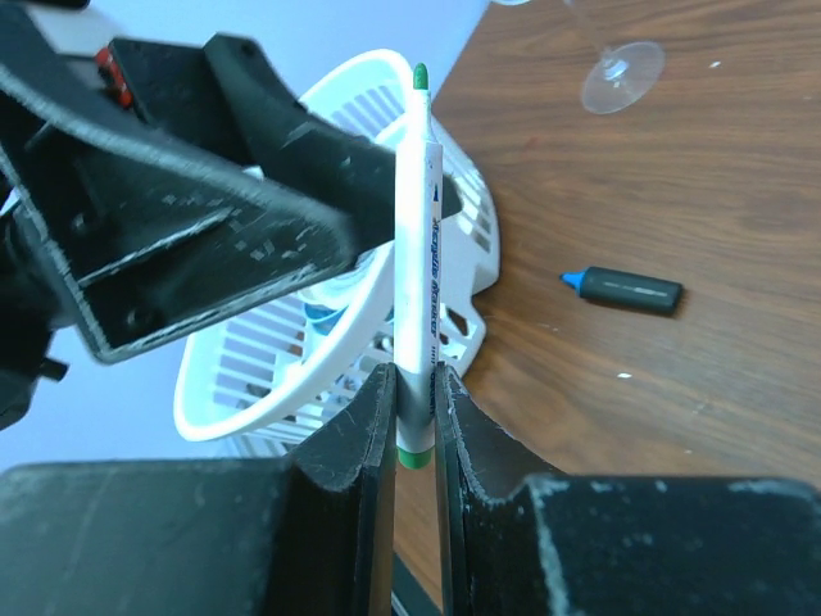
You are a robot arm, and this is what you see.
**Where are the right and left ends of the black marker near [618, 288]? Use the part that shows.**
[680, 301] and [560, 276]

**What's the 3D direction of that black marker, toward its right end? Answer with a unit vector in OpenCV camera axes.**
[0.63, 0.22, -0.75]

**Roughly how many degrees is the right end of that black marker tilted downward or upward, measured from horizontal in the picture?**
Downward by 12°

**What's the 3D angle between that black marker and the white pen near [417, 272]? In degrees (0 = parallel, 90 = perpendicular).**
84°

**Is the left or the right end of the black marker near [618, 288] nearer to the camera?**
The right end

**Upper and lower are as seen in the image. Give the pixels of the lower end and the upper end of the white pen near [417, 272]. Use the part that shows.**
[411, 467] and [423, 64]

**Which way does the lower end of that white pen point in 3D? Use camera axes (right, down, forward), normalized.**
[-0.03, 0.99, 0.12]

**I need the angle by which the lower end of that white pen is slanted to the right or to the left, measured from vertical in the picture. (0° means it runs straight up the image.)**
To the left by 2°

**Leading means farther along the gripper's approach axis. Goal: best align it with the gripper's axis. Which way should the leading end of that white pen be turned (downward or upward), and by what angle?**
Turn it downward by 48°

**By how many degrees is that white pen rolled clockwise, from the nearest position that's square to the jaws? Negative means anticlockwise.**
2

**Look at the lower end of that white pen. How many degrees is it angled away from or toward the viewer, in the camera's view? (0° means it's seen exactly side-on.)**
Away from the viewer by 3°

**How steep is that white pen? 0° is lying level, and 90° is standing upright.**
27°

